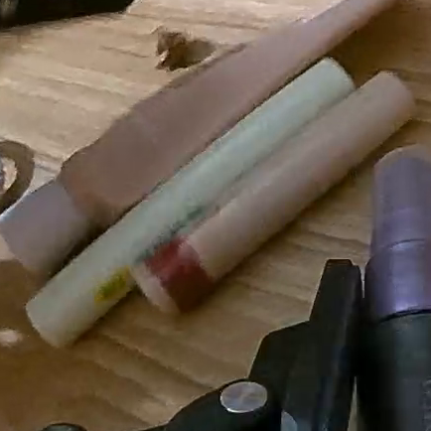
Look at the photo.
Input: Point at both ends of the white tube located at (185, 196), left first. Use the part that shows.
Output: (36, 330) and (341, 67)
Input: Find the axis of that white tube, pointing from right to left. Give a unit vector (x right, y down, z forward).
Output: x=-0.76, y=0.65, z=-0.02
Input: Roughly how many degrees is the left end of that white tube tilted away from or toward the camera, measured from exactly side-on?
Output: 0°
